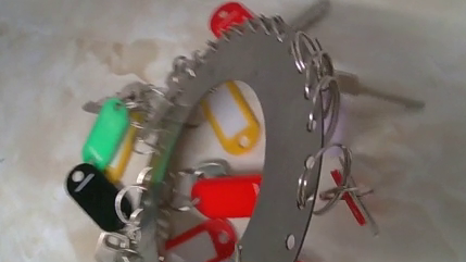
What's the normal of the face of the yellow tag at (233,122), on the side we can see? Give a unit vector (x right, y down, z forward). (-0.45, -0.22, -0.87)
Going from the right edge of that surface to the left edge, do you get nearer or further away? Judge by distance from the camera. Further away.
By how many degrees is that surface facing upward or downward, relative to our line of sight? Upward by 15 degrees.
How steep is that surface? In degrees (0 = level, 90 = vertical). 1 degree.
